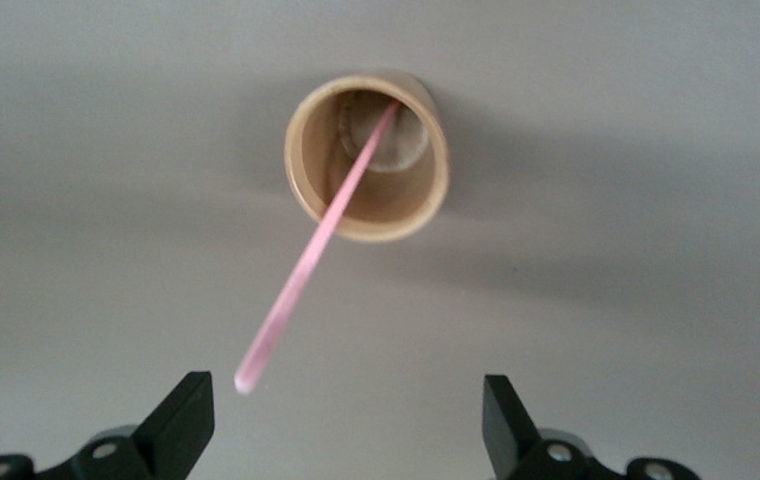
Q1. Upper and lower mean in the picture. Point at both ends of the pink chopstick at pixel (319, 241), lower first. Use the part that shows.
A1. (238, 392) and (395, 100)

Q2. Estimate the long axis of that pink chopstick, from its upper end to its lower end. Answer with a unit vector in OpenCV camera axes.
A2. (-0.32, 0.74, -0.59)

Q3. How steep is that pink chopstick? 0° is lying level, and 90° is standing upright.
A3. 59 degrees

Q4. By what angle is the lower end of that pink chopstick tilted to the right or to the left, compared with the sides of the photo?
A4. 28 degrees left

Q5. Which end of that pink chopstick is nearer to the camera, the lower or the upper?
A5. lower

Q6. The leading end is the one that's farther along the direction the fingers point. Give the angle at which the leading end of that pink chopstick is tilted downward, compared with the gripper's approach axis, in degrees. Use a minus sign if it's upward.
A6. -42

